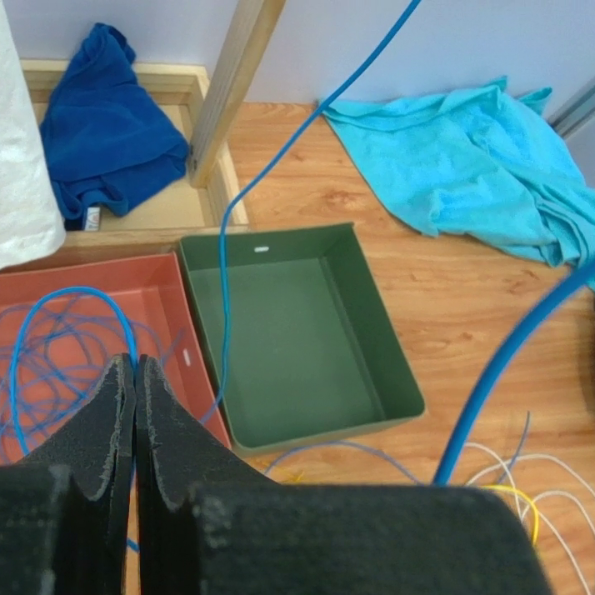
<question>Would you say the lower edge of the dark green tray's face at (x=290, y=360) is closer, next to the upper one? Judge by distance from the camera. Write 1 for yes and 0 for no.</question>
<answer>1</answer>
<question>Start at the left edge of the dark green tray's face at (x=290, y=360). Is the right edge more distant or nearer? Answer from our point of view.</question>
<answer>more distant</answer>
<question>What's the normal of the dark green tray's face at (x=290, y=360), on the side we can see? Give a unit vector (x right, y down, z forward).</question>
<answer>[0.40, -0.44, -0.81]</answer>
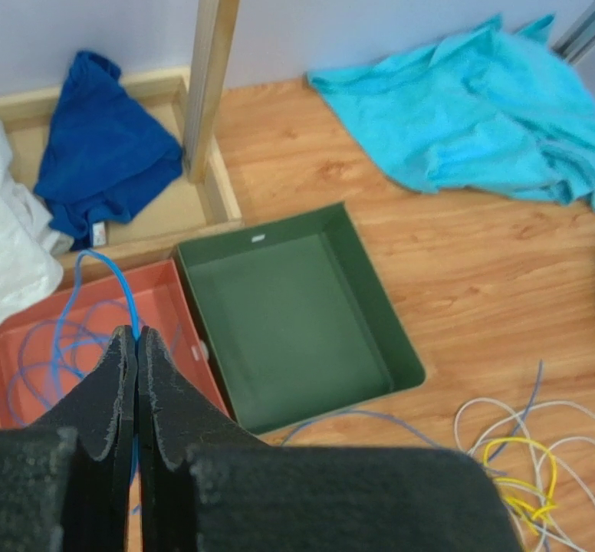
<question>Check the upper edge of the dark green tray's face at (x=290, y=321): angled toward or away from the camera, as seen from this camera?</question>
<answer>away from the camera</answer>
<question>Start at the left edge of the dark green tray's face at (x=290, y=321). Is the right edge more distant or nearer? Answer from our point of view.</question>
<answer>more distant</answer>
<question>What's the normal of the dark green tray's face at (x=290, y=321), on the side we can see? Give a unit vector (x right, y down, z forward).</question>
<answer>[0.27, -0.39, -0.88]</answer>
